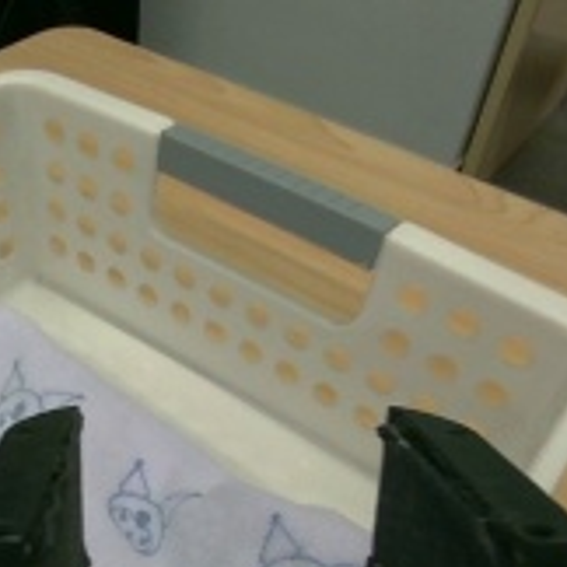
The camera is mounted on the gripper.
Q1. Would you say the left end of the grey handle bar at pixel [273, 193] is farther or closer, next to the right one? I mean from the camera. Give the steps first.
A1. Ends: left [161, 143]; right [386, 243]
Axis, right to left (right, down, forward): x=-0.83, y=-0.42, z=0.36
Result: farther

